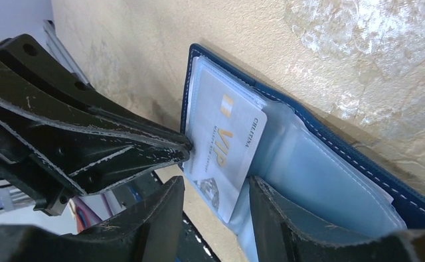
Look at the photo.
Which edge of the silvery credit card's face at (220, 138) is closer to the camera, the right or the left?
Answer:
Right.
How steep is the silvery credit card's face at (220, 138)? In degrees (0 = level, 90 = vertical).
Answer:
3°.
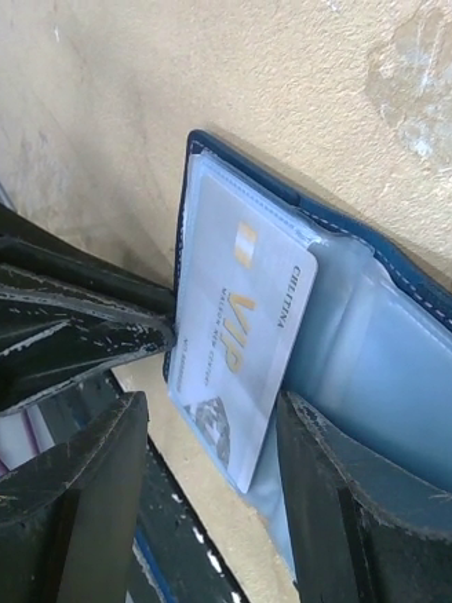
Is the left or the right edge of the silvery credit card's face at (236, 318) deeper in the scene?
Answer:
Left.
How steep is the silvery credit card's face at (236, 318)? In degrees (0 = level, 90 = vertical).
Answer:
3°.
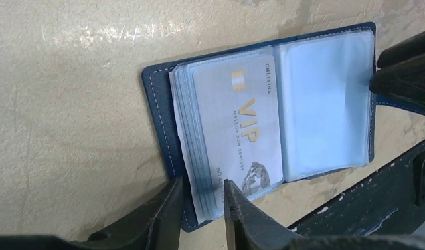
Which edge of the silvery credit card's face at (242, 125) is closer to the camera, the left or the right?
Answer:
Left.
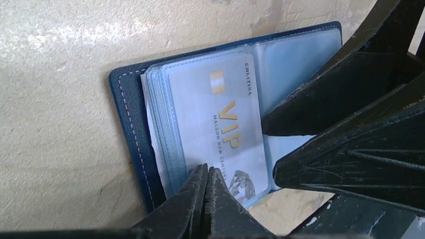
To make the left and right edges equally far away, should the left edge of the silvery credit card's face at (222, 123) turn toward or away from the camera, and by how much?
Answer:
Turn it away from the camera by 38°.
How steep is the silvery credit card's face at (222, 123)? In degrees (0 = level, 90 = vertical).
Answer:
2°.
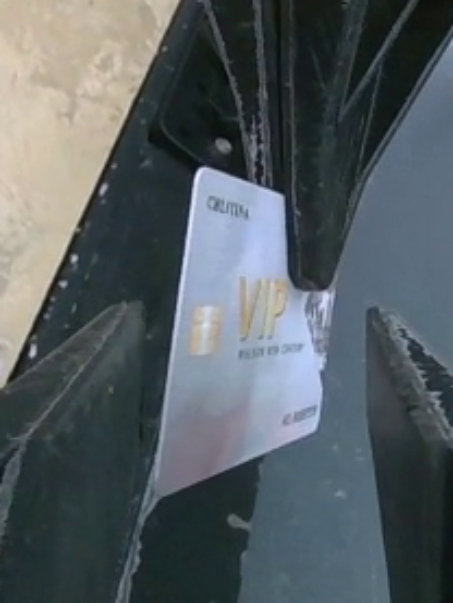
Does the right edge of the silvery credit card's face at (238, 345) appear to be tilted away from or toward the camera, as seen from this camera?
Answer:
Away.
